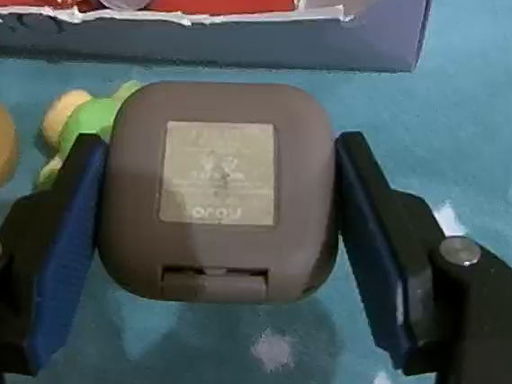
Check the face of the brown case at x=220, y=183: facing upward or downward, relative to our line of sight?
Up
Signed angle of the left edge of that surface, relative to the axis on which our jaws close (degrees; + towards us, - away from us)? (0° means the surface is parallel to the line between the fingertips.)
-2
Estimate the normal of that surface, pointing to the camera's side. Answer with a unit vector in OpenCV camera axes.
[0.03, -0.22, -0.97]
